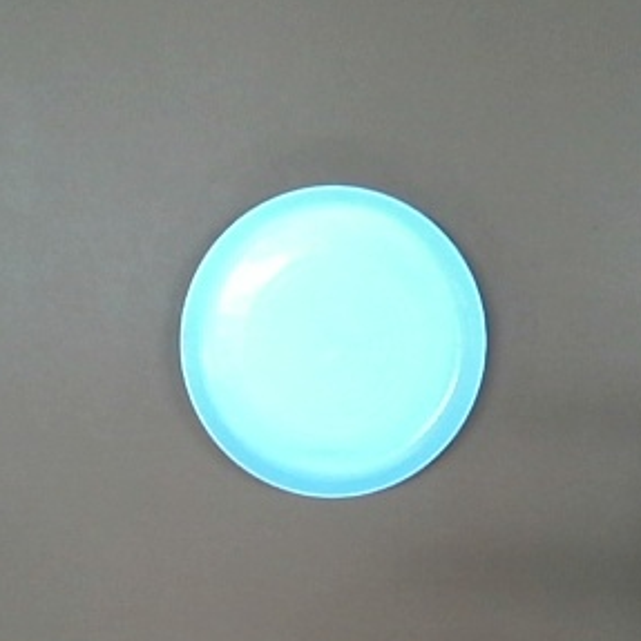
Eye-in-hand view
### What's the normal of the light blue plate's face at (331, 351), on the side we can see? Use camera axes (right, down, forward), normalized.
[-0.06, 0.02, -1.00]

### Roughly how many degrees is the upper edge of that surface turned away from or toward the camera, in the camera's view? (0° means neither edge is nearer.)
3° toward the camera.

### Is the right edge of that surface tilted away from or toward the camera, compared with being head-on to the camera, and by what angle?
2° toward the camera.

